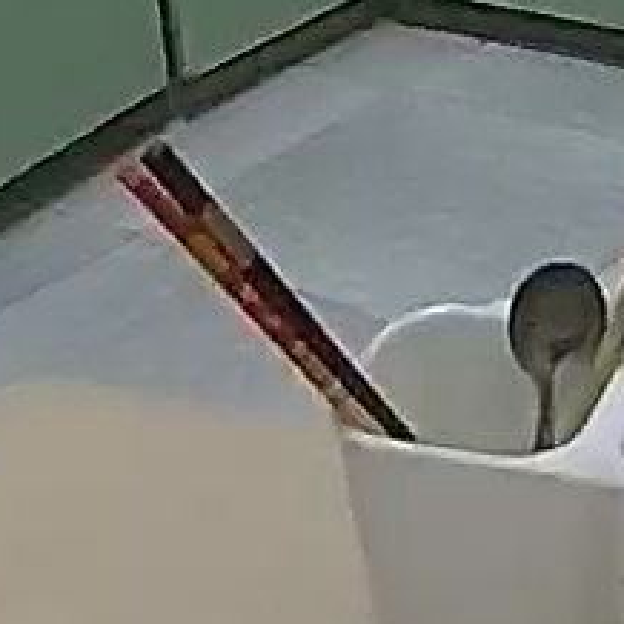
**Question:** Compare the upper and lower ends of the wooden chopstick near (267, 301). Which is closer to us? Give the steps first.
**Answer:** Ends: upper (137, 153); lower (400, 446)
Axis, lower to upper (right, down, forward): (-0.56, -0.64, -0.52)
Result: Upper

